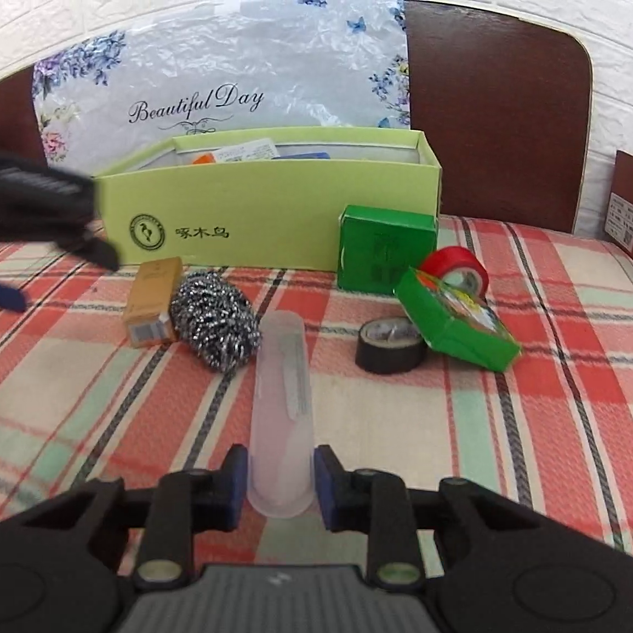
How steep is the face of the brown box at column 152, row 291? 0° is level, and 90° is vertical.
1 degree
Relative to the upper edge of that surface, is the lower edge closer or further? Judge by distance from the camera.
closer
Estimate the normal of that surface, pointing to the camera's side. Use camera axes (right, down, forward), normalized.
x=-0.03, y=-0.82, z=-0.57
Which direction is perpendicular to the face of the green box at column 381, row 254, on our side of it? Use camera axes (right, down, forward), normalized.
x=-0.19, y=0.63, z=-0.75
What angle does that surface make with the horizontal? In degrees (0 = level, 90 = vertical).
84 degrees
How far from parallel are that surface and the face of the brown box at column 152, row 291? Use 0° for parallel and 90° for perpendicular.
85 degrees
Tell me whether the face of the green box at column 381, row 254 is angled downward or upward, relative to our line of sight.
down
